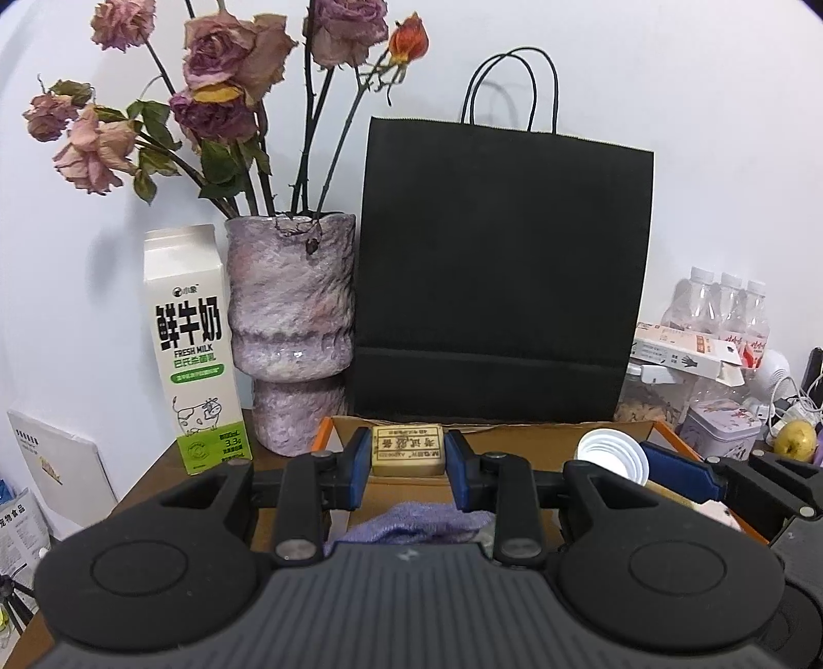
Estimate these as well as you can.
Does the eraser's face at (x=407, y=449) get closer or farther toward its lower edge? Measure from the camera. Closer
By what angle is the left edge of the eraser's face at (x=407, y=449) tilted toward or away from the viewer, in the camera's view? 4 degrees away
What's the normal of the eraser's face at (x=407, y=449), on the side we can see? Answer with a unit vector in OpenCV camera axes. x=-0.05, y=-0.86, z=-0.51
